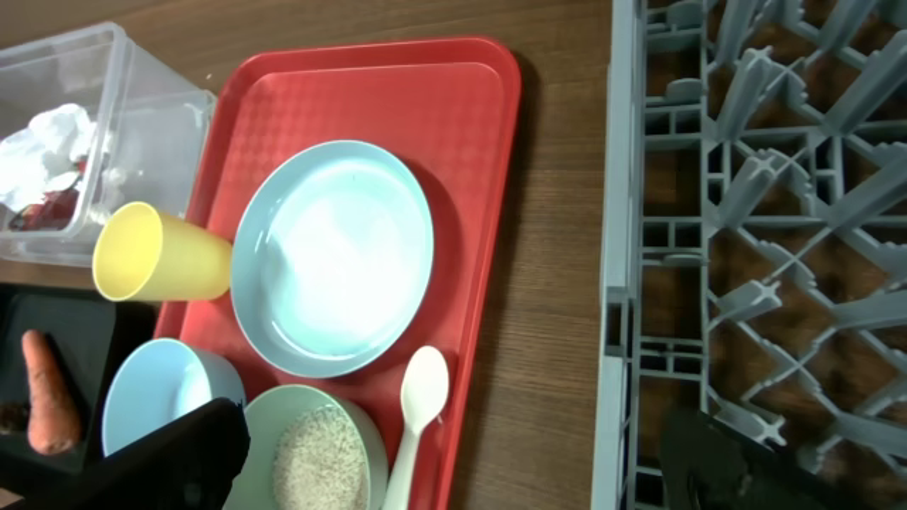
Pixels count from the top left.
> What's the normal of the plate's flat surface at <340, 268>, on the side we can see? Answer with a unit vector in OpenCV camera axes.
x=-0.36, y=-0.19, z=-0.91
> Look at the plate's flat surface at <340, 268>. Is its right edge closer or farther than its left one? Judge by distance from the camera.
closer
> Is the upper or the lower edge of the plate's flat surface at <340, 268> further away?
the upper edge
